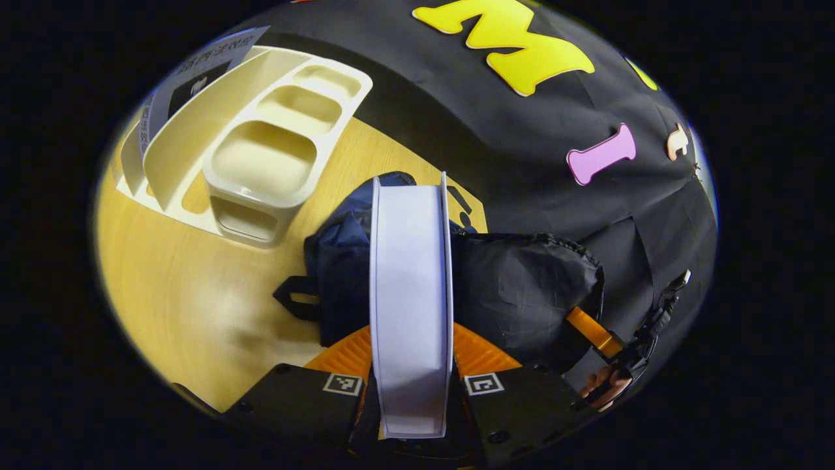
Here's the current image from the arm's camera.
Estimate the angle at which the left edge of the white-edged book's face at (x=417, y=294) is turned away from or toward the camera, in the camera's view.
away by 1°
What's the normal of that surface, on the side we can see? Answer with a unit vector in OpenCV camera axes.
[-0.01, -0.29, -0.96]
